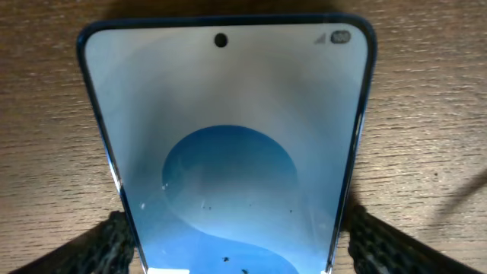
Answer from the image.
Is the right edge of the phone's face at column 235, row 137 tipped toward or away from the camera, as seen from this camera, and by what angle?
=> 4 deg toward
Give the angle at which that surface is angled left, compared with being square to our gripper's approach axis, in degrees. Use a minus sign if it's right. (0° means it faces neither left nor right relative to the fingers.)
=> 2
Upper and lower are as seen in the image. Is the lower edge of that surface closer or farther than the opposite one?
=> farther
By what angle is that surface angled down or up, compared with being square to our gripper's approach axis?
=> 0 deg
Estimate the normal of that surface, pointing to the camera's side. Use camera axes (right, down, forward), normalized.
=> [-0.03, 0.44, -0.90]
